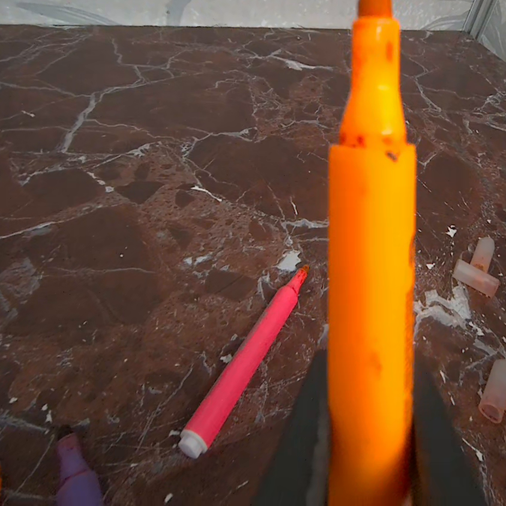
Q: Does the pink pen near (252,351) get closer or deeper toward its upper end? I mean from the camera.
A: Deeper
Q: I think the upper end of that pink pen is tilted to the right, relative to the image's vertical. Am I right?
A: Yep
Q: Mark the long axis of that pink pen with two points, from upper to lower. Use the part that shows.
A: (306,268) and (186,454)
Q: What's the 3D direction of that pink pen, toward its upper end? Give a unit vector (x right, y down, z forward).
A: x=0.55, y=-0.64, z=0.55
